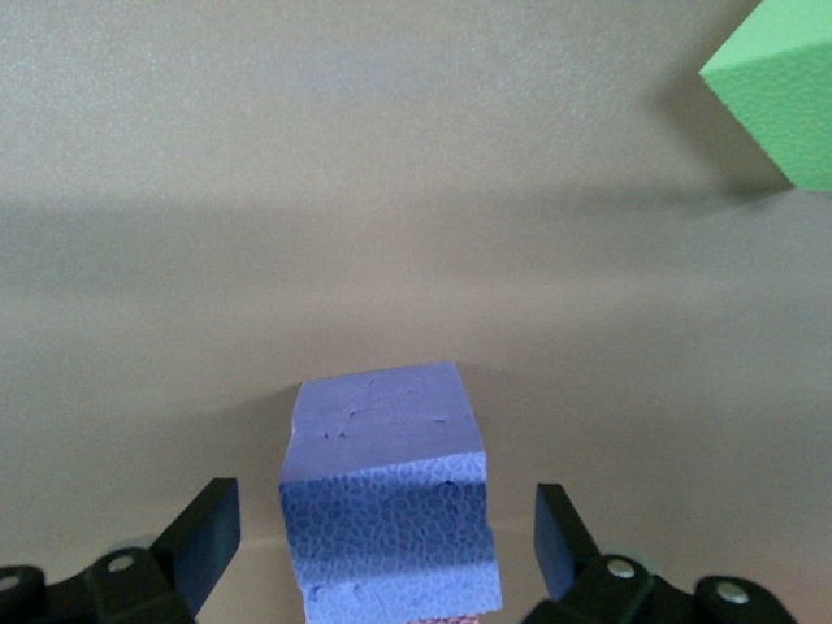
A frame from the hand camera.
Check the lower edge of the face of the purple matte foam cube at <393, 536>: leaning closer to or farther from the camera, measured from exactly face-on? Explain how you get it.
Normal (right, down, forward): (0.04, 0.23, -0.97)
Result: farther from the camera
